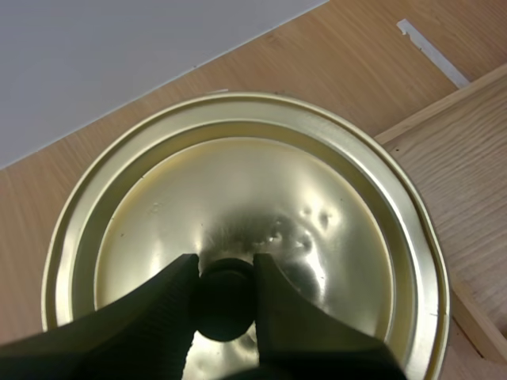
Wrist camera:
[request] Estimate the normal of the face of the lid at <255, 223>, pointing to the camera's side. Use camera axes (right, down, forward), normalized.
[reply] (-0.11, -0.07, -0.99)
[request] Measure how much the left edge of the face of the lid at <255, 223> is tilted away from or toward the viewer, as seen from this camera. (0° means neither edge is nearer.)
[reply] 6° away from the viewer
